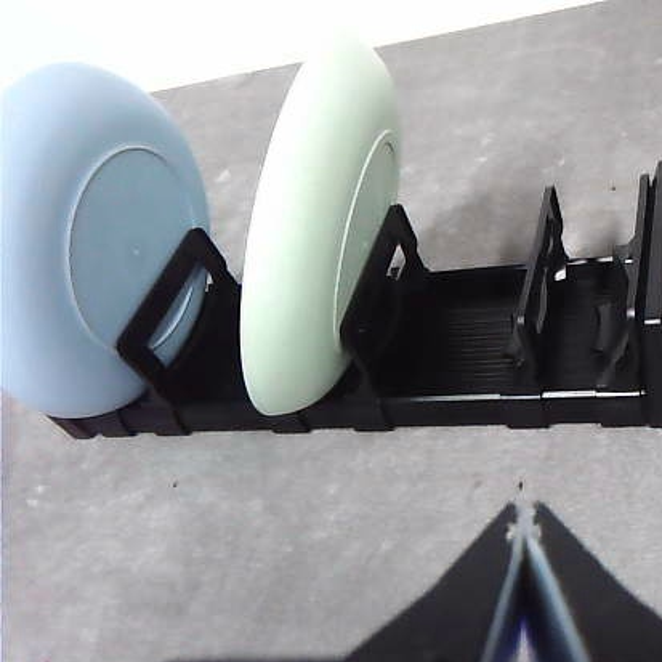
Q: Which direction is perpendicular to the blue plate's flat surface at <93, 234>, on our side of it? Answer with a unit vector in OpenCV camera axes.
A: (0.93, 0.15, -0.34)
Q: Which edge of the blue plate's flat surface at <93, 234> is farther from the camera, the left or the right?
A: the right edge
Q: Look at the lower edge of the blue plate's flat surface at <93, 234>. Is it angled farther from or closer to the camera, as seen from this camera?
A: farther from the camera
